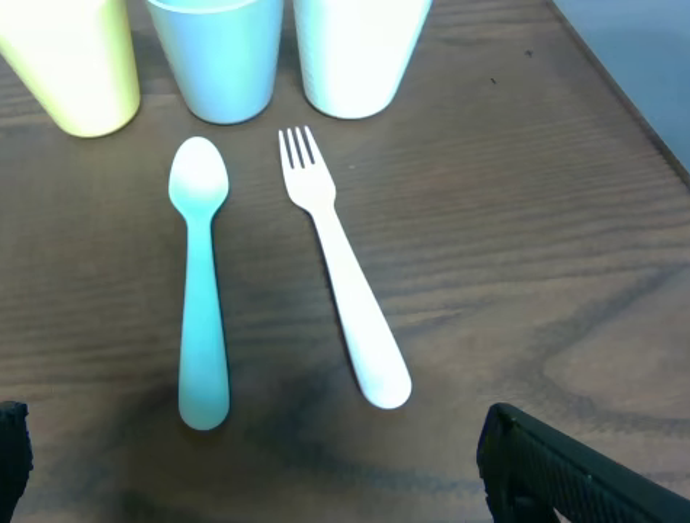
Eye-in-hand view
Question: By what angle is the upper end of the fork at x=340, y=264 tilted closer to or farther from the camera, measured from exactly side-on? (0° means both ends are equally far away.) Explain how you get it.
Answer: Ends: upper x=288, y=127; lower x=394, y=407
Axis, lower to upper (right, down, forward): x=-0.31, y=-0.82, z=0.48
Result: farther by 31 degrees

